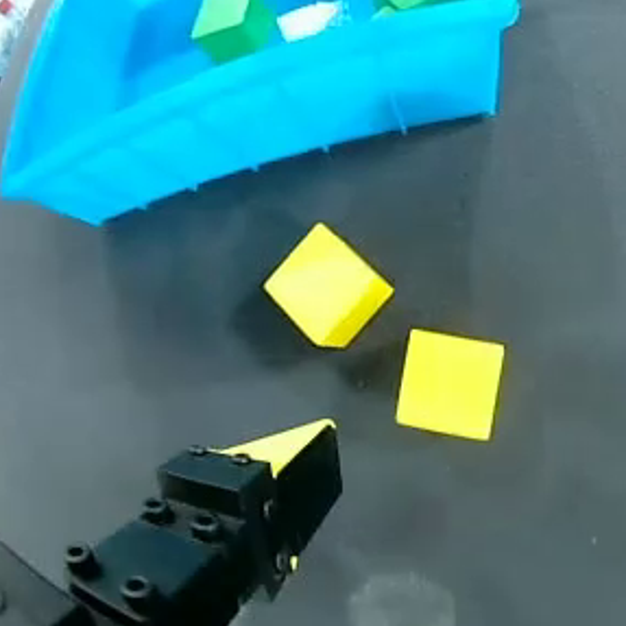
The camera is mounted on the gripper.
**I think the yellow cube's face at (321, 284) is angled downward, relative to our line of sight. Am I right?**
no

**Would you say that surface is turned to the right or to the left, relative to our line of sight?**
left

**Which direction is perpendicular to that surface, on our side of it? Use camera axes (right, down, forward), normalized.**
[-0.34, -0.11, -0.93]

